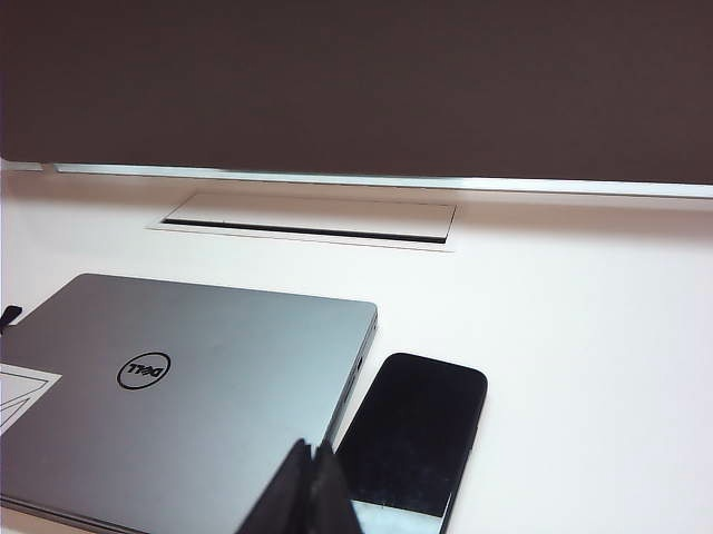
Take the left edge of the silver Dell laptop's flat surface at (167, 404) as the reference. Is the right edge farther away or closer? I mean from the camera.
closer
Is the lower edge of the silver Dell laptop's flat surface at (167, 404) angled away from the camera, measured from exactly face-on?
no
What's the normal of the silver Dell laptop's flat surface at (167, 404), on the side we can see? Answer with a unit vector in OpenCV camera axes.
x=-0.09, y=-0.83, z=-0.55
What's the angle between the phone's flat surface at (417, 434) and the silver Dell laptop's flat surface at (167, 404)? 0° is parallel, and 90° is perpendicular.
1°
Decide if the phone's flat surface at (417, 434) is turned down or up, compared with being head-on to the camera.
up
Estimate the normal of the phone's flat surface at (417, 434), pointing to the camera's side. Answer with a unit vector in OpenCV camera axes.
x=-0.08, y=-0.84, z=-0.53
